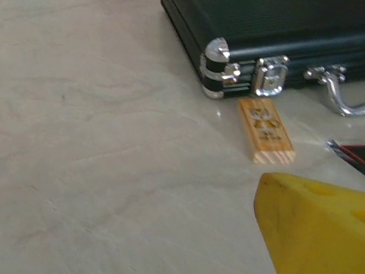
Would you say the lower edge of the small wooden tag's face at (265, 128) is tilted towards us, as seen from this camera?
Yes.
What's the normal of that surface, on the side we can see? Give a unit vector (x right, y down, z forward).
[0.05, -0.65, -0.76]
